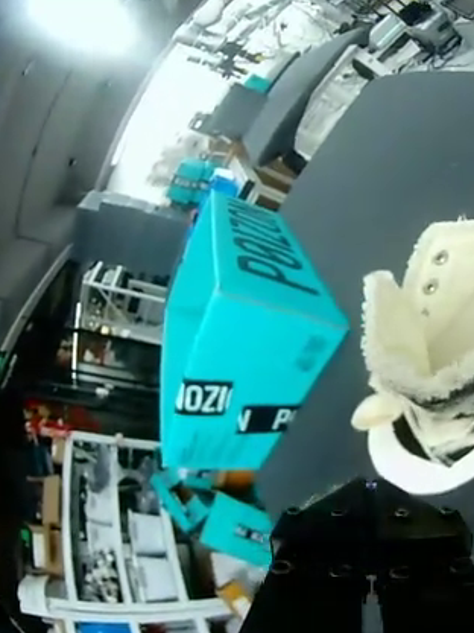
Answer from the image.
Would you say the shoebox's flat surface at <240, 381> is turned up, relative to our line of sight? no
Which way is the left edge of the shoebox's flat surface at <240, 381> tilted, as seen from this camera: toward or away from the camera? toward
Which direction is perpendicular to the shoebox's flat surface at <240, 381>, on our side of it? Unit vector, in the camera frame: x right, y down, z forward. x=0.13, y=0.54, z=-0.83
